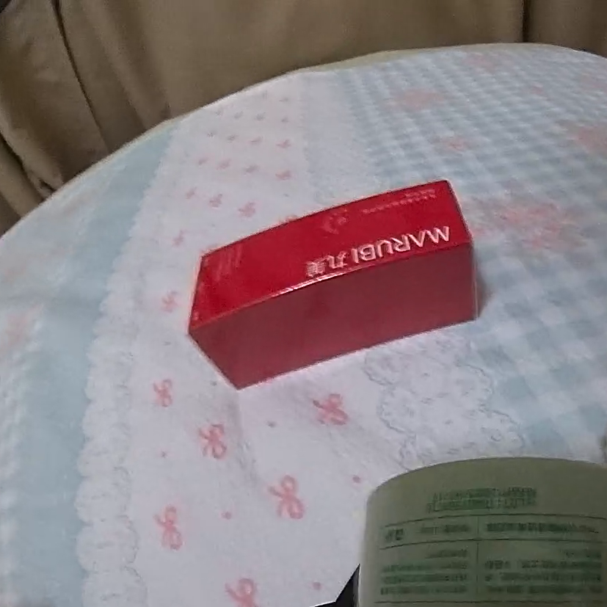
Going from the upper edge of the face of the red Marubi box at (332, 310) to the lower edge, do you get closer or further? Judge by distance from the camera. further
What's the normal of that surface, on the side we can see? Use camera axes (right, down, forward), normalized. (-0.03, 0.49, -0.87)
